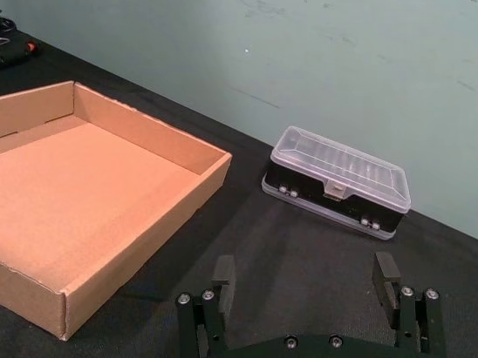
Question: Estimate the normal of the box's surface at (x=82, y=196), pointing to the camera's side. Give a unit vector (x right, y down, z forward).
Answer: x=0.25, y=-0.79, z=-0.56

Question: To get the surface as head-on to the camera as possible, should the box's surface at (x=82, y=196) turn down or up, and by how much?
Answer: turn it 50 degrees down

